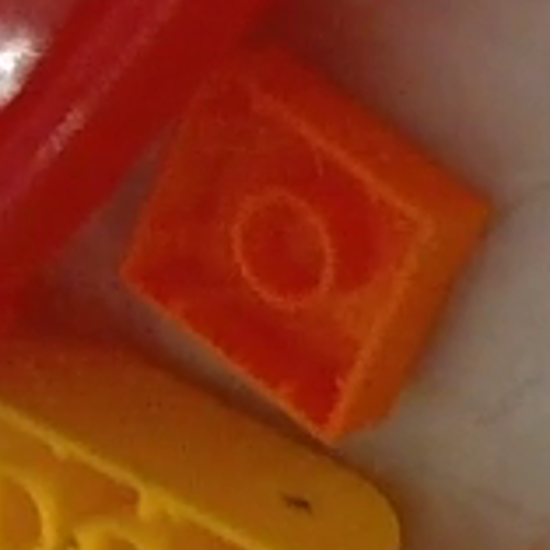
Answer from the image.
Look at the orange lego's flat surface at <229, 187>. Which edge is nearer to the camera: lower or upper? Upper.
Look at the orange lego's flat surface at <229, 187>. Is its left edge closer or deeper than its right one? Deeper.
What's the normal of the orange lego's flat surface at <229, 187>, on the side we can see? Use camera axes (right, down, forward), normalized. x=-0.59, y=0.33, z=-0.73
